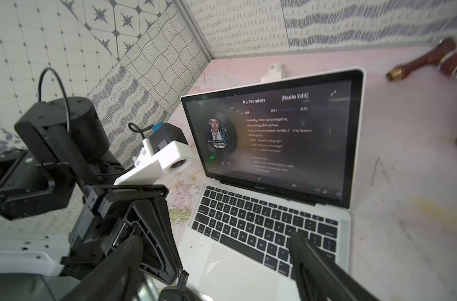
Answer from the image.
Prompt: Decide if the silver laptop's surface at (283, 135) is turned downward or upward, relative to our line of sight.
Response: Downward

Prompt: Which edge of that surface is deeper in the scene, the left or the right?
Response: The left edge

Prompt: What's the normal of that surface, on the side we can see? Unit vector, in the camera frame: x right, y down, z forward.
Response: x=-0.49, y=0.53, z=-0.69

